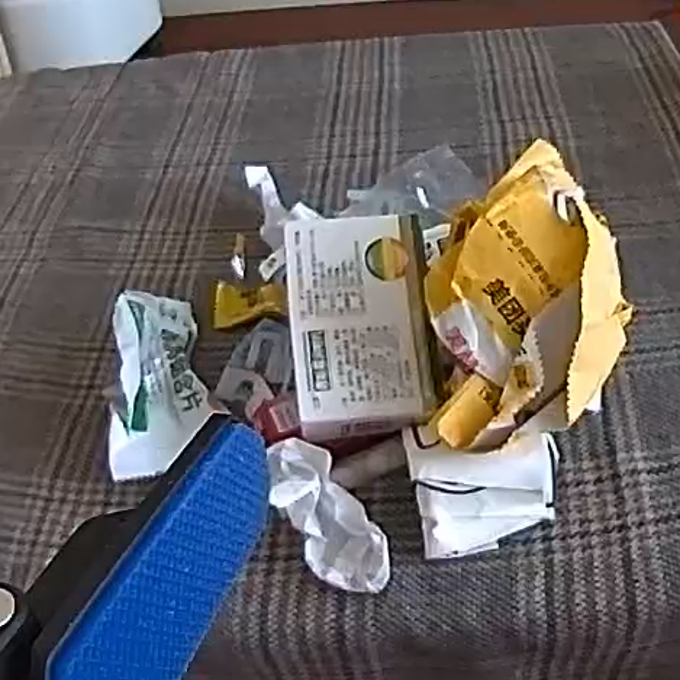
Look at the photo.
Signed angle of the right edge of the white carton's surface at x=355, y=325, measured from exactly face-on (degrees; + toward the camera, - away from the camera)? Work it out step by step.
Normal (right, down, forward): (0.02, -0.28, -0.96)
Result: -2
